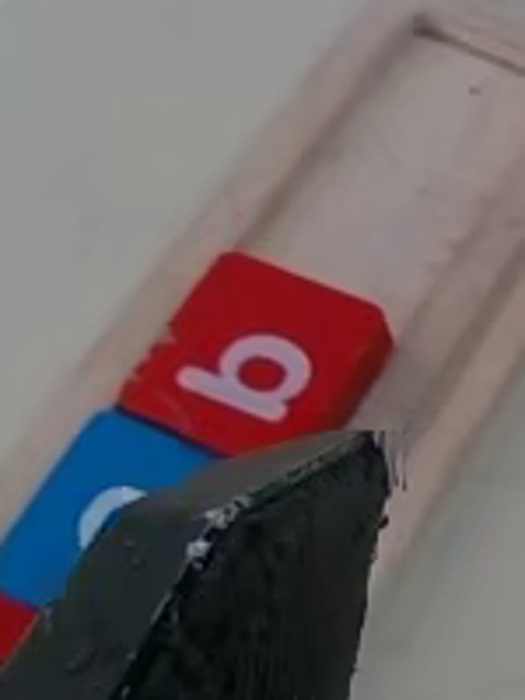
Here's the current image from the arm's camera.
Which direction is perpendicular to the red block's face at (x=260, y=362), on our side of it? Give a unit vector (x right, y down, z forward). (-0.21, -0.49, -0.84)
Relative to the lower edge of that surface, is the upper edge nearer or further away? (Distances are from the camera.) Further away.
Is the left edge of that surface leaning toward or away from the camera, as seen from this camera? Away.
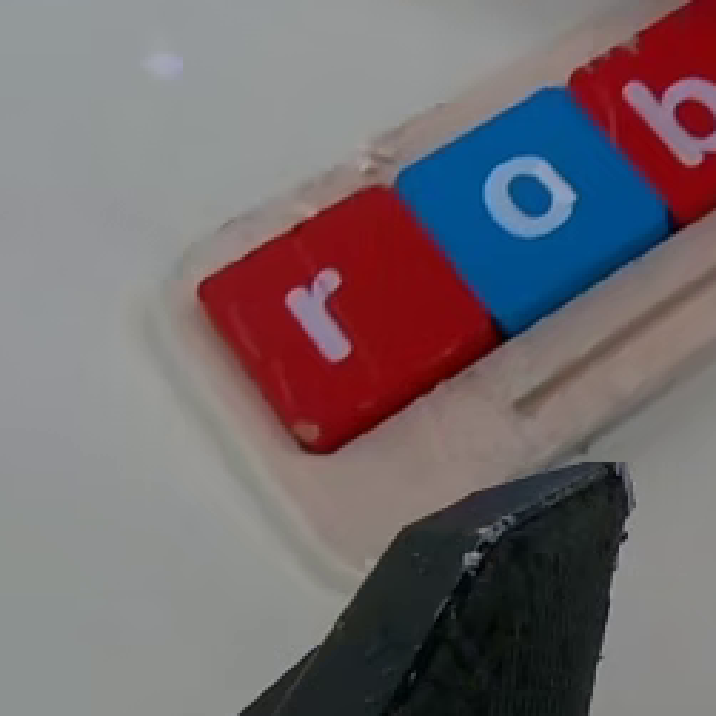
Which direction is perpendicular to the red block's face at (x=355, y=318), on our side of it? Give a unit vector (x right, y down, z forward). (-0.30, -0.35, -0.89)
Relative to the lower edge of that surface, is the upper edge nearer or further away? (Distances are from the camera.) Further away.
